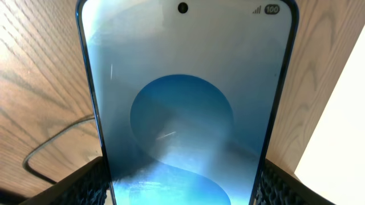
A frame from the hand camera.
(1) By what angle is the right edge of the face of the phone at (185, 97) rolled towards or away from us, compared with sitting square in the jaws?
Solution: 2° towards
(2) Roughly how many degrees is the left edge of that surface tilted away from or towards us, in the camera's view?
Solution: 2° away
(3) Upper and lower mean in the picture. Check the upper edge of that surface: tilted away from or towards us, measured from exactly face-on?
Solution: Towards
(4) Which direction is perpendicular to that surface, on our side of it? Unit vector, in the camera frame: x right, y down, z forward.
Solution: [-0.05, 0.39, -0.92]
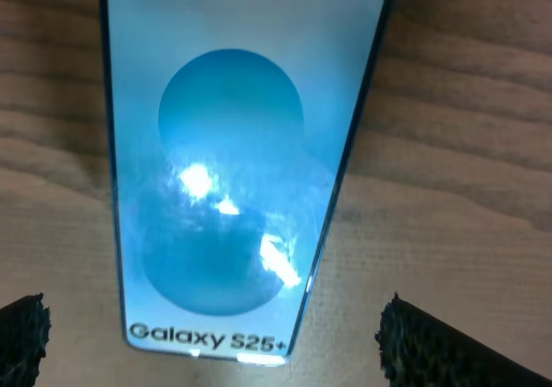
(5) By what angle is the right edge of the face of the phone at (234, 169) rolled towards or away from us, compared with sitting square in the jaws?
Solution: 1° towards
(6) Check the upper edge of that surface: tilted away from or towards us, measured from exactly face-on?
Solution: Towards
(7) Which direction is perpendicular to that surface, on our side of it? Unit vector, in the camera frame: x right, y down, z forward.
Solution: [0.12, 0.49, -0.86]
